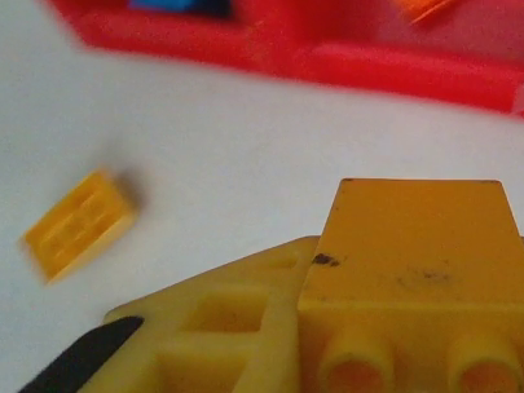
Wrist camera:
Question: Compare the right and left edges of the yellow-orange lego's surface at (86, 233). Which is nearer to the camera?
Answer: the right edge

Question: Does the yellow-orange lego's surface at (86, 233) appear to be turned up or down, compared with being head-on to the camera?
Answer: down

